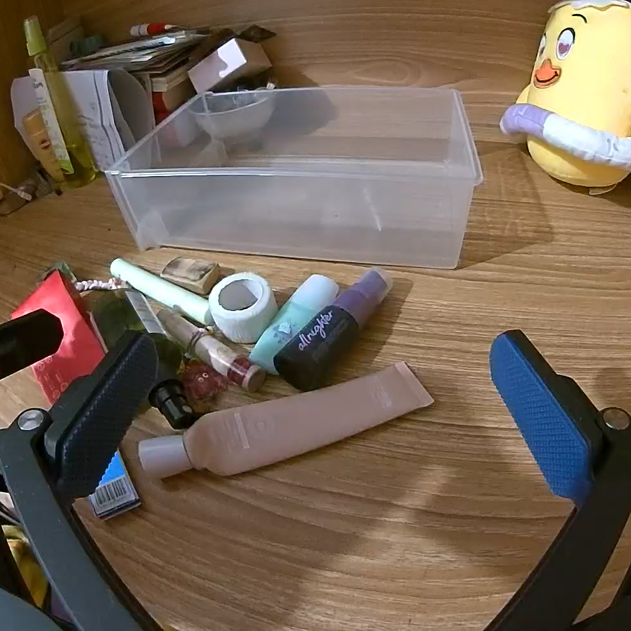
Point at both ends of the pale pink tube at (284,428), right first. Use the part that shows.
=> (424,379) and (139,460)
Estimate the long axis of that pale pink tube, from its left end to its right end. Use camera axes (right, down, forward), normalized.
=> (0.95, -0.28, 0.17)
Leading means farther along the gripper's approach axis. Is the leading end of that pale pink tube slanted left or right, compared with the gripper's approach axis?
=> Right.
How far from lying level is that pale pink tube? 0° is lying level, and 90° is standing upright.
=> 3°.
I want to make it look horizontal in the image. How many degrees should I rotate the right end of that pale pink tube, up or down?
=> Turn it down by 16°.
